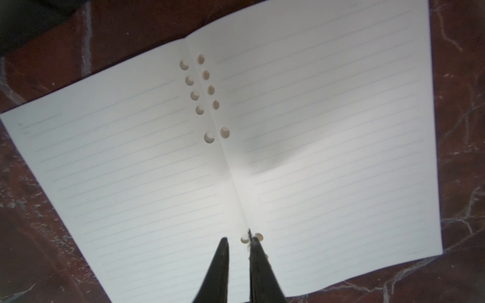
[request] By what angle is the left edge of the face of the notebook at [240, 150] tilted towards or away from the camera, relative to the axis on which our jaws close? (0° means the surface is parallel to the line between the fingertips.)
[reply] away from the camera by 1°
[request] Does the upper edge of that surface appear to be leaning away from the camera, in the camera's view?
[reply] no
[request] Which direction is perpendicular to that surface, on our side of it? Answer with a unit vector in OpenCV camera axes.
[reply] (0.00, 0.26, -0.97)
